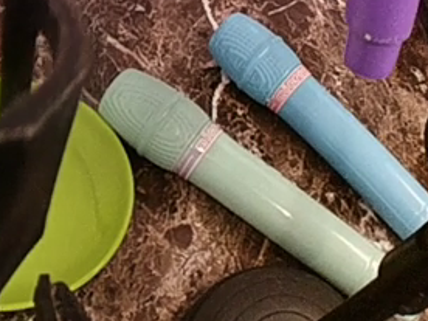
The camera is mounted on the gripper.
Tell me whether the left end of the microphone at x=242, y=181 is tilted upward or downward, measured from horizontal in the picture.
Upward
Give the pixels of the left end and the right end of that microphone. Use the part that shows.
x=111, y=84 and x=372, y=281
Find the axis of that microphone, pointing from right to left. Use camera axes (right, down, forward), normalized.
x=-0.80, y=-0.59, z=0.02
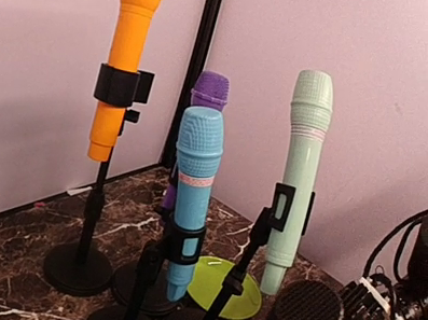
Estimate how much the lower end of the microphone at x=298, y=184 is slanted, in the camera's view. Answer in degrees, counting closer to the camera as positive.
-1
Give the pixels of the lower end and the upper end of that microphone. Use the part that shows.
x=269, y=294 and x=315, y=70
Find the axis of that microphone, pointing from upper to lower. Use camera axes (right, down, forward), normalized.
x=-0.19, y=0.98, z=0.00
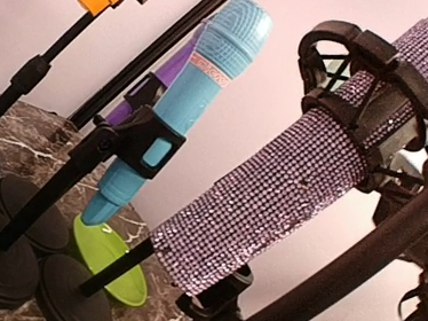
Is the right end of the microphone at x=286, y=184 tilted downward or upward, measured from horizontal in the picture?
Upward
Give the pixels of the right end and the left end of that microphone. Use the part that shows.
x=402, y=90 and x=166, y=270
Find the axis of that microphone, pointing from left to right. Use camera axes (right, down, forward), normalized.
x=0.80, y=-0.60, z=-0.02
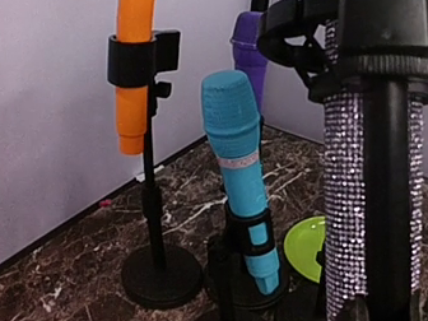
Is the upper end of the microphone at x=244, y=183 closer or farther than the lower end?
Closer
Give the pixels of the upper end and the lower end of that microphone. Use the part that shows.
x=222, y=71 and x=272, y=293
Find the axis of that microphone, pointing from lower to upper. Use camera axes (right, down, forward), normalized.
x=-0.20, y=-0.83, z=-0.51
